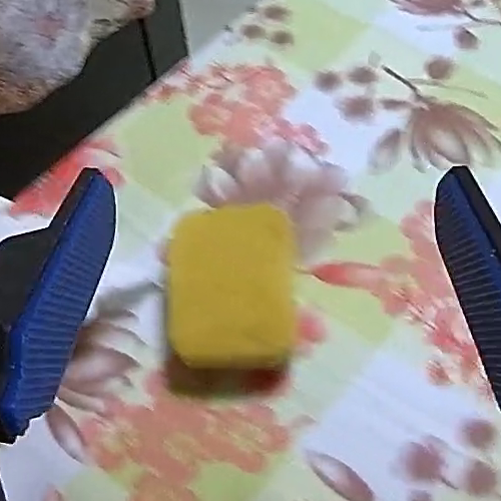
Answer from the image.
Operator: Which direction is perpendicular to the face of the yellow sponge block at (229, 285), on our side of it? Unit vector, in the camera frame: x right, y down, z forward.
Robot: x=-0.13, y=-0.47, z=-0.87
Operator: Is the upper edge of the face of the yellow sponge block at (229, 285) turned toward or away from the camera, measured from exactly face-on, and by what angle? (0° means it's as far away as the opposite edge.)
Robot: 25° away
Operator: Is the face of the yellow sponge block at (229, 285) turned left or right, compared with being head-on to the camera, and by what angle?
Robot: 10° left
